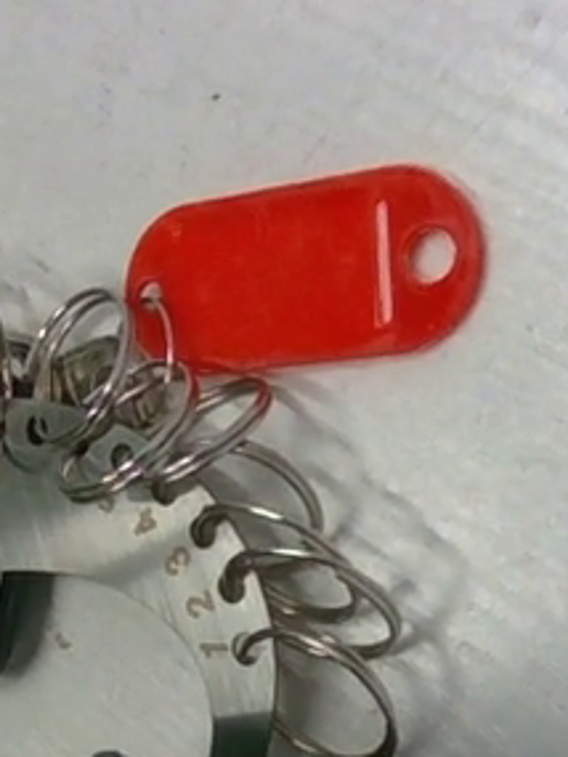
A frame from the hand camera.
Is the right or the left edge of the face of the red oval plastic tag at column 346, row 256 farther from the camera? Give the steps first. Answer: Normal (right, down, forward): [-0.37, -0.10, -0.92]
Result: Left.
